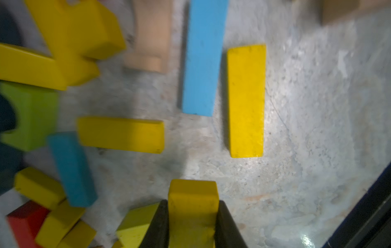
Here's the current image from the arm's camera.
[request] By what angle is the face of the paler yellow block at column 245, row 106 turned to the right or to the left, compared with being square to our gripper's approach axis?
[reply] Left by 5 degrees
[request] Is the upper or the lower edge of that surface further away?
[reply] Lower
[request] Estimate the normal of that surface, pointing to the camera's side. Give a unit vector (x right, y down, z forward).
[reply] [-0.05, 0.28, -0.96]
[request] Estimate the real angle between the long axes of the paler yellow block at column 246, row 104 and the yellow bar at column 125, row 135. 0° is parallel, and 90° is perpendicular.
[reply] 82 degrees
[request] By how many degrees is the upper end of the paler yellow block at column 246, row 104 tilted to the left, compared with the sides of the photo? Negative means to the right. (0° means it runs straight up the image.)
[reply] -1
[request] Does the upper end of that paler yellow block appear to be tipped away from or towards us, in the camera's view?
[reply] Towards
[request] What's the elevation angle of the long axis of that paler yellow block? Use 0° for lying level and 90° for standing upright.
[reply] 0 degrees
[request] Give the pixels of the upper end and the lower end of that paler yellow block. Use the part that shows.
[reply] column 247, row 45 and column 245, row 158
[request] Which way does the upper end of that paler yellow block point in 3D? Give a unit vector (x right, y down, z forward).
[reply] [-0.08, -0.96, -0.27]
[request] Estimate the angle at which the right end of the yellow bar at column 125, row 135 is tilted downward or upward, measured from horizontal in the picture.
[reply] Down by 6 degrees
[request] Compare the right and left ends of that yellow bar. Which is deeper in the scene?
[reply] Left
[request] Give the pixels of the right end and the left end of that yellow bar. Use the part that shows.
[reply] column 164, row 139 and column 76, row 130
